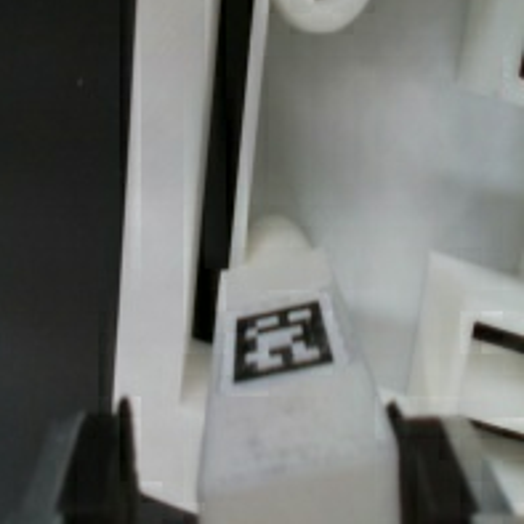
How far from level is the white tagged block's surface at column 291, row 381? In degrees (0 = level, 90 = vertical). 90 deg.
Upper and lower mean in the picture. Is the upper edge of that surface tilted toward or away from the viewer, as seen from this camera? Away from the viewer.
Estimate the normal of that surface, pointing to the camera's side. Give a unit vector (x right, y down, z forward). x=-0.10, y=-0.95, z=-0.29
